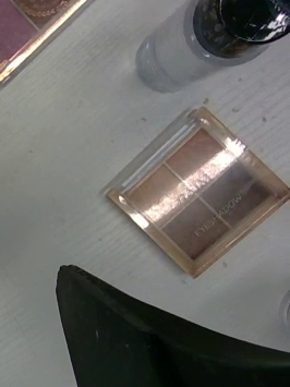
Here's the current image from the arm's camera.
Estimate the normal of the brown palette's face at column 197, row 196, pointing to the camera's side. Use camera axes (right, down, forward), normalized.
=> (0.25, 0.06, -0.97)
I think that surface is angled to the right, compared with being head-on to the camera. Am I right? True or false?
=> true
